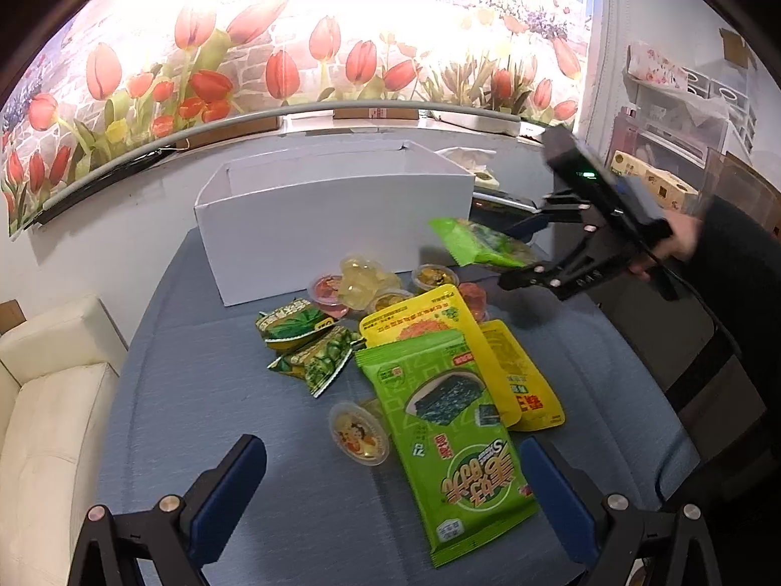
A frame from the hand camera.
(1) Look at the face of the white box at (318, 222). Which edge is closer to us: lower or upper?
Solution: Upper.
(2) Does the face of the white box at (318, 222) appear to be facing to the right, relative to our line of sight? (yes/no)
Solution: Yes.
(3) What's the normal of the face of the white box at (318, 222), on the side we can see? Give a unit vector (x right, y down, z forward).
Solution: [0.32, 0.60, -0.73]
